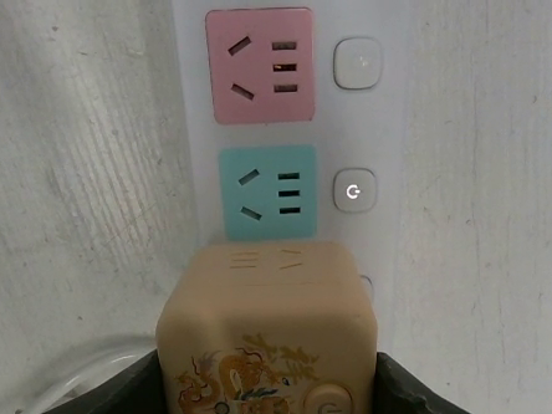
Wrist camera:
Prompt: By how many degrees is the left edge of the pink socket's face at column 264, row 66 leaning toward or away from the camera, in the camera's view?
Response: 1° toward the camera

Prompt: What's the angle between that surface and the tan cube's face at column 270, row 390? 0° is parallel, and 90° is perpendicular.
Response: 11°

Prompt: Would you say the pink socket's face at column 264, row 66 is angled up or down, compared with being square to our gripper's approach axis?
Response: Up

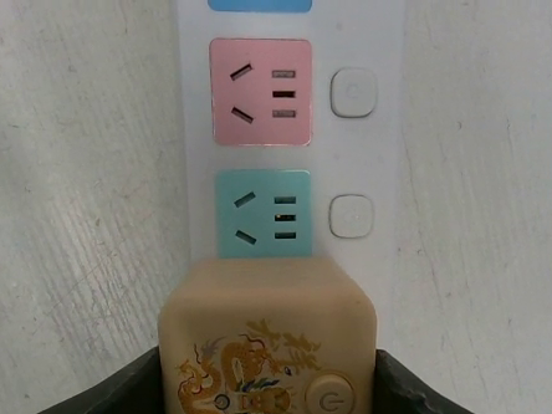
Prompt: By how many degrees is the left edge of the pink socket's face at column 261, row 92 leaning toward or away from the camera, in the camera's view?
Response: 3° toward the camera

